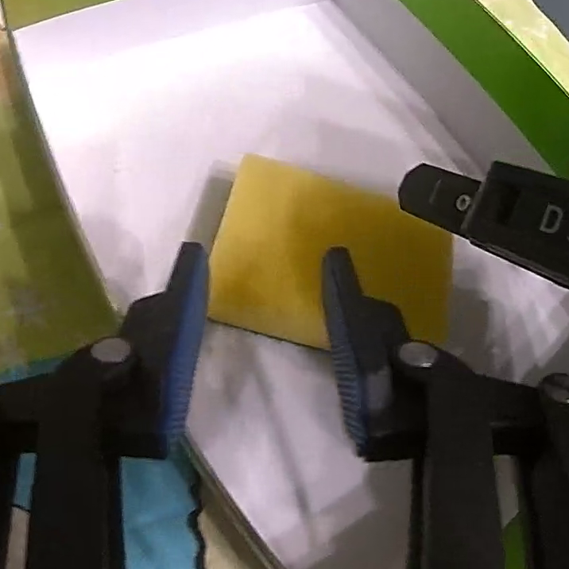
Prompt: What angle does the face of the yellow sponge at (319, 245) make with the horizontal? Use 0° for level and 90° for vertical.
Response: 7 degrees

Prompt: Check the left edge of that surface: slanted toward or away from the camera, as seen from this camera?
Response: Toward

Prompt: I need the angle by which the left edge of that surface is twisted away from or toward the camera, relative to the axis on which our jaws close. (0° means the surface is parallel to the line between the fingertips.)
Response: 7 degrees toward

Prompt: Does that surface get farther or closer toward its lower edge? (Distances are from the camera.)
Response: Closer

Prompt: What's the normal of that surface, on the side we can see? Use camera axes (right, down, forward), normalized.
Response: x=0.17, y=-0.26, z=-0.95

